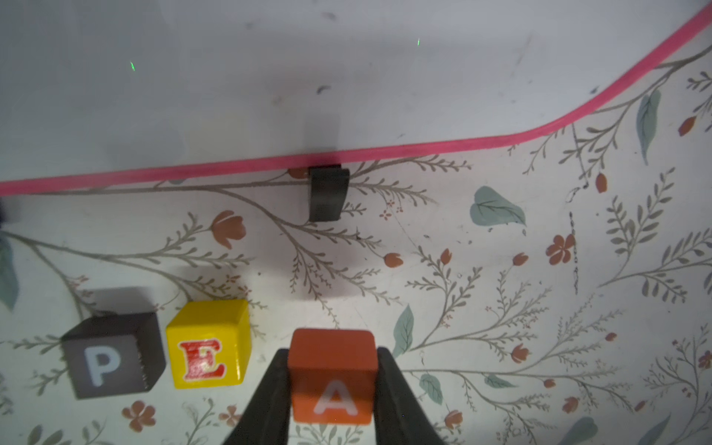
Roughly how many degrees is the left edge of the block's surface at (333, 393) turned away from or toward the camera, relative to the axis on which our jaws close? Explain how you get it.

Normal (right, down, forward): [0.05, 0.27, -0.96]
Line between the fingertips: [1.00, 0.00, 0.06]
Result: 1° away from the camera

